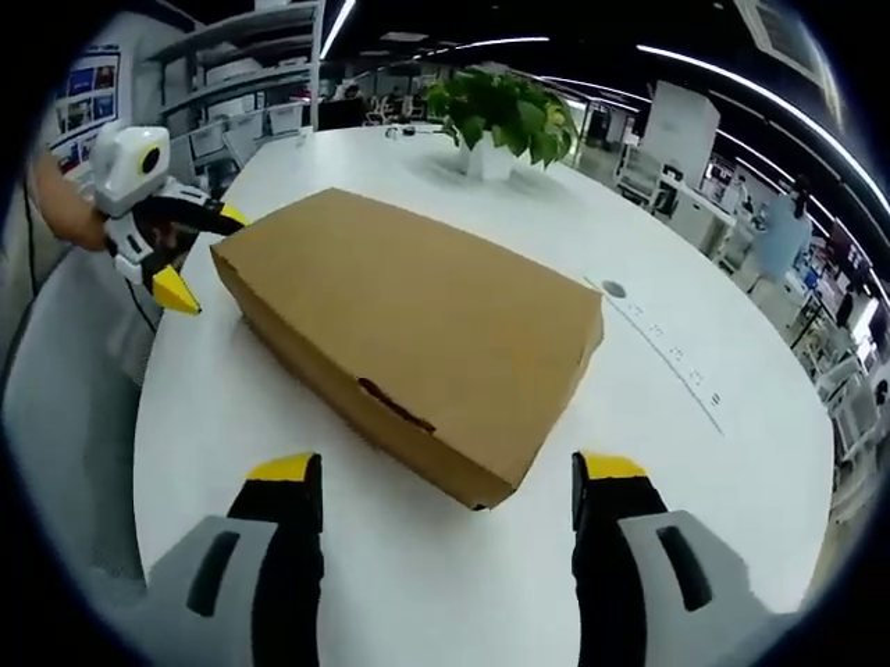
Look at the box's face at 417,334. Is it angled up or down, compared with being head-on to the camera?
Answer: Up
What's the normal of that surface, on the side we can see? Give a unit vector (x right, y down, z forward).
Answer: (0.08, -0.68, -0.73)
